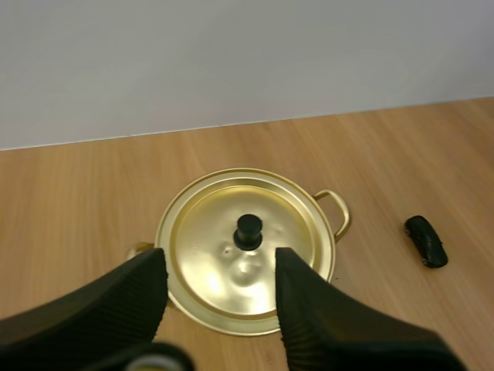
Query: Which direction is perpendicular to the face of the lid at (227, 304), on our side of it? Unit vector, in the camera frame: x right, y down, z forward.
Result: (0.11, -0.58, -0.80)
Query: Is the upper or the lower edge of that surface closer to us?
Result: The lower edge
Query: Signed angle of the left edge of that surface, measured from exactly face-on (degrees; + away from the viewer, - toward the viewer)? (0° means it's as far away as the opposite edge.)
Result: -3
